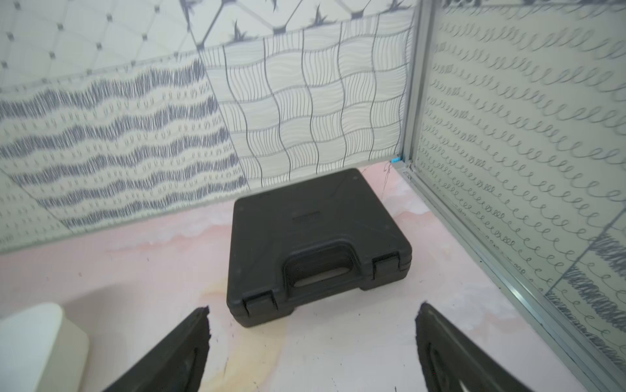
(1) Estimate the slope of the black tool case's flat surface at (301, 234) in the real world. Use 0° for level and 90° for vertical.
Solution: 1 degree
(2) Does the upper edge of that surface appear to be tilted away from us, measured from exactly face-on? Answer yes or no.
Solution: yes
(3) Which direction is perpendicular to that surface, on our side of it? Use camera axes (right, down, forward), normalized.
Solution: x=-0.13, y=-0.75, z=-0.65
